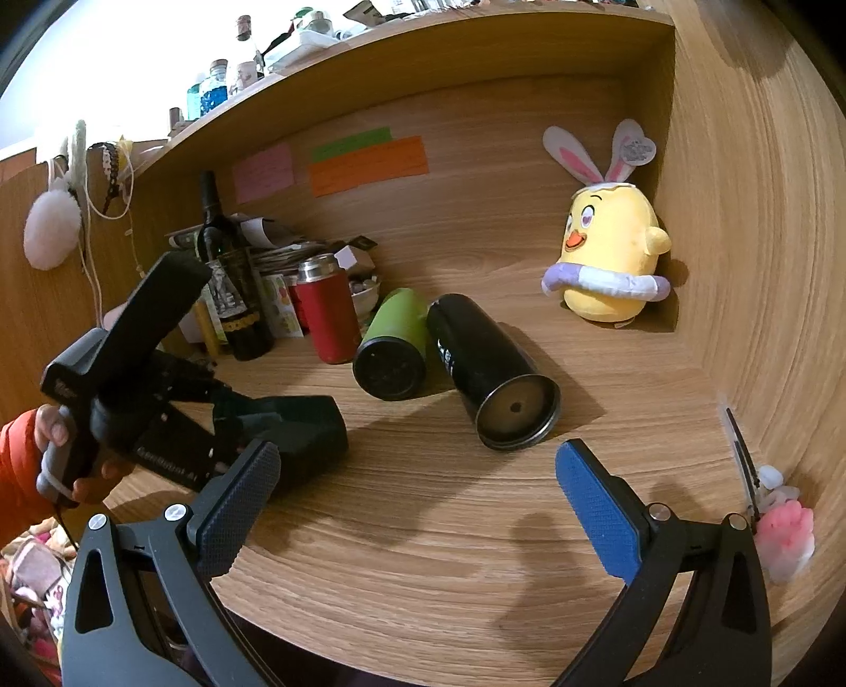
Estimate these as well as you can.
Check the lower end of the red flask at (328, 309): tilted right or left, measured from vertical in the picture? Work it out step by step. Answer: Ends: lower (343, 363); upper (315, 256)
Result: right
